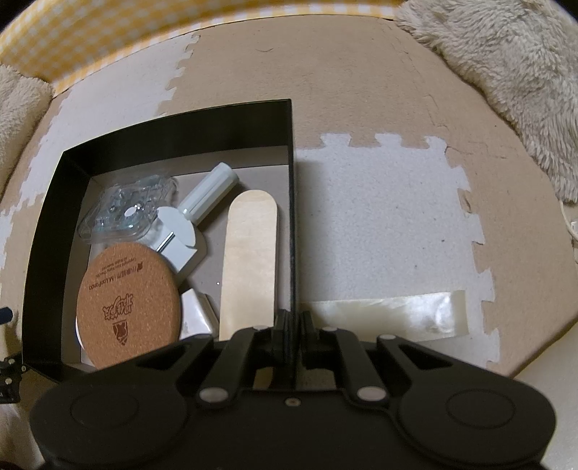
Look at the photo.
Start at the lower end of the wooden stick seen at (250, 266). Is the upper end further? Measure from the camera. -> yes
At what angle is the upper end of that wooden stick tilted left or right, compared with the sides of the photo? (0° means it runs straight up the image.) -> 3° right
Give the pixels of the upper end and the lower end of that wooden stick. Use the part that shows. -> (255, 189) and (248, 342)
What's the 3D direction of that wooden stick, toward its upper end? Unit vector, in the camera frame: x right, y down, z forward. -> (0.01, -0.93, 0.36)
